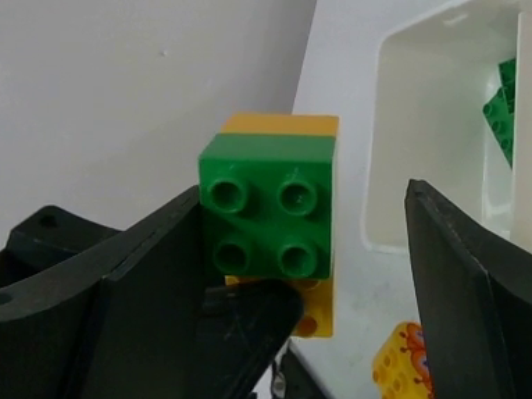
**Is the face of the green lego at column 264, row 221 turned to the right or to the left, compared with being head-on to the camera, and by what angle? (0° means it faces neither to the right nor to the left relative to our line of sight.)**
10° left.

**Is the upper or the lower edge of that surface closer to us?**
Upper.

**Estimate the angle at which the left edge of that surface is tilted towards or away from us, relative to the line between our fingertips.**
3° away.

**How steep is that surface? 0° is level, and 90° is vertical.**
65°.

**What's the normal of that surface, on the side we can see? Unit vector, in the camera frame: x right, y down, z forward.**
[-0.16, 0.40, -0.90]

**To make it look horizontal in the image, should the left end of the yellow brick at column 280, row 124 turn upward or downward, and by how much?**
Turn it 2° down.

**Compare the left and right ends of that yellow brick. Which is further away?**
Left.

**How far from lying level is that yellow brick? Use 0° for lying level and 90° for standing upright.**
58°.

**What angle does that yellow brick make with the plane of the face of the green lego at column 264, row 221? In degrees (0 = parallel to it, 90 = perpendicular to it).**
1°.

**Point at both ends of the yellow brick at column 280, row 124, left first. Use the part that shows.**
column 221, row 122 and column 338, row 126

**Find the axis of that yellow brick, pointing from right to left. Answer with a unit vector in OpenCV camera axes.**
[-0.98, -0.05, 0.18]

